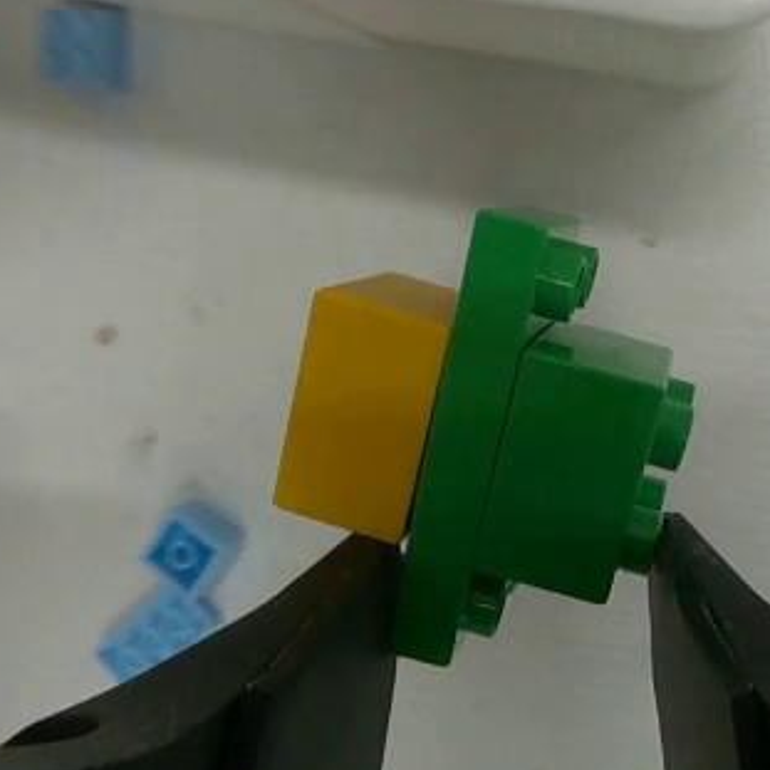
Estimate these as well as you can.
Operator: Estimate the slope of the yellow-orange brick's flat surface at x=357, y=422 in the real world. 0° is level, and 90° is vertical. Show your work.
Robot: Normal (right, down, forward): [-0.30, 0.18, -0.94]
Up: [-0.37, 0.11, -0.92]
Result: 6°
